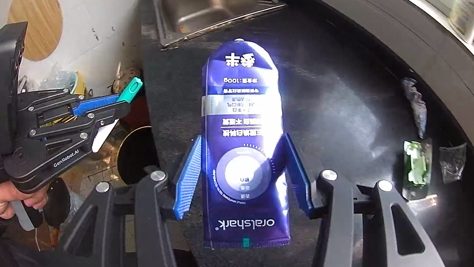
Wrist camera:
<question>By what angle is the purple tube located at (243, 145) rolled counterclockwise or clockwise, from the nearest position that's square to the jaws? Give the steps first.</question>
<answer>Ends: upper (240, 39); lower (247, 249)
Axis, lower to upper (right, down, forward): x=-0.03, y=-0.99, z=0.13
Fingers: x=0.03, y=-0.46, z=0.89
Result: counterclockwise by 3°</answer>
